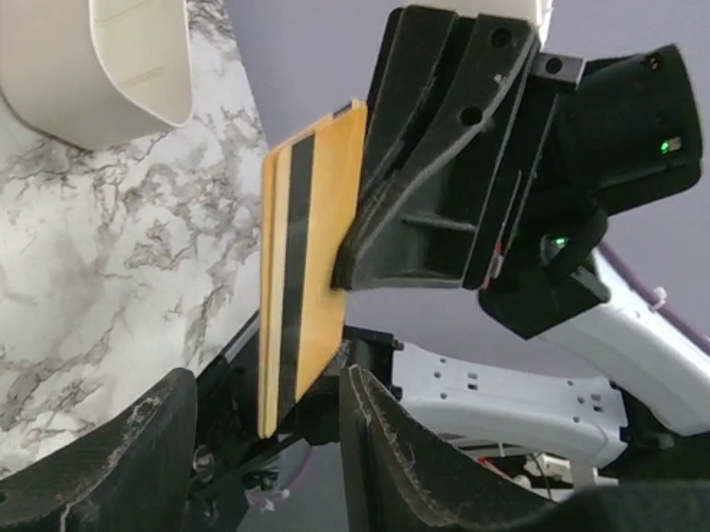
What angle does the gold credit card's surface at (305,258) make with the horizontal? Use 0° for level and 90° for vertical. 25 degrees.
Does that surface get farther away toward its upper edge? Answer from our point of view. No.
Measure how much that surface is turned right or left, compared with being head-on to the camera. Right by 64 degrees.
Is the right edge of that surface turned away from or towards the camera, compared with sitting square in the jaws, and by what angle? Away by 60 degrees.
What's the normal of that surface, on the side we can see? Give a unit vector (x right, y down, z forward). (0.90, 0.25, -0.35)
